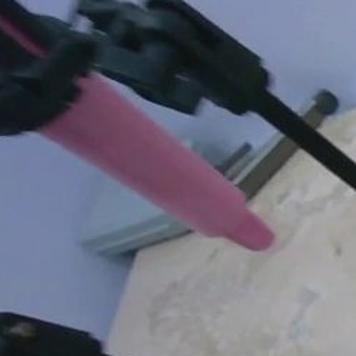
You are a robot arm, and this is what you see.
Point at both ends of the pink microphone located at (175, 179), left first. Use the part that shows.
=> (61, 98) and (269, 246)
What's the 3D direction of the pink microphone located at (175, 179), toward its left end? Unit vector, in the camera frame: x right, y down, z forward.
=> x=-0.61, y=-0.49, z=-0.62
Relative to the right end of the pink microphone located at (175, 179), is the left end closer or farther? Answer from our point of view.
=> Closer.
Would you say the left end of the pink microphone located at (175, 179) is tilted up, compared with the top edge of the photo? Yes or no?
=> Yes.
